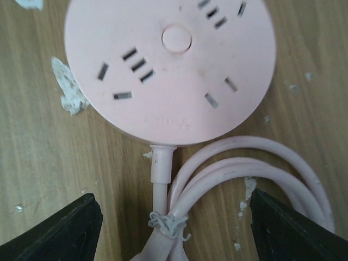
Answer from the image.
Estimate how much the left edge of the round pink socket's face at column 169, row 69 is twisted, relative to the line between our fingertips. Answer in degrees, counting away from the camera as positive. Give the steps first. Normal (right, down, forward): (0.15, -0.10, -0.98)
Line between the fingertips: (1.00, -0.01, -0.01)
Result: -9
